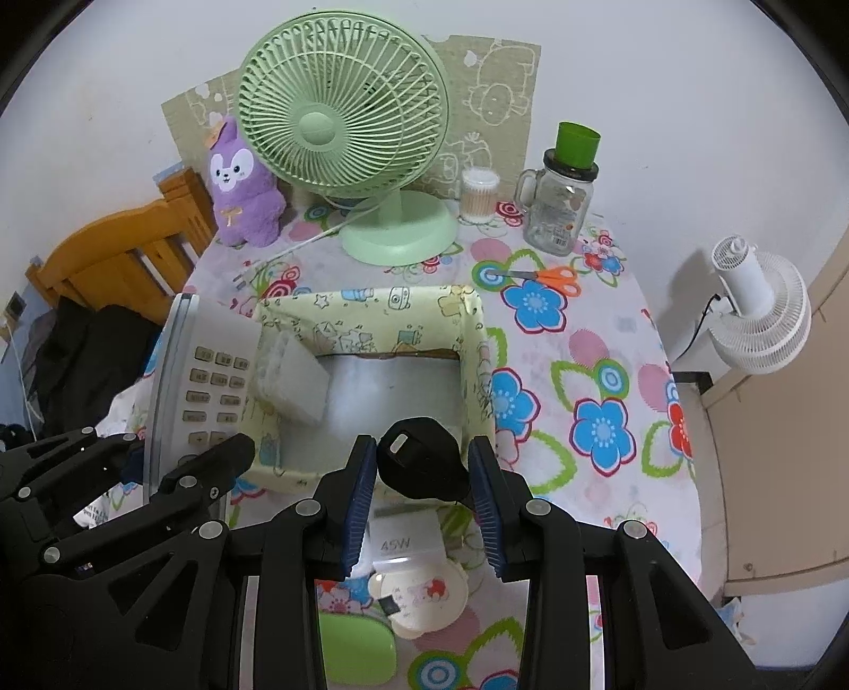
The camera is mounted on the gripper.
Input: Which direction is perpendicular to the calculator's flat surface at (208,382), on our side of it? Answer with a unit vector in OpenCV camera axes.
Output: x=0.95, y=0.18, z=-0.26
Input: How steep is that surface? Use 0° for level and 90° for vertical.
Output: 84°
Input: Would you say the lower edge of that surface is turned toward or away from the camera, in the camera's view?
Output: away from the camera
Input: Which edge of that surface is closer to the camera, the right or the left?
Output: the left edge
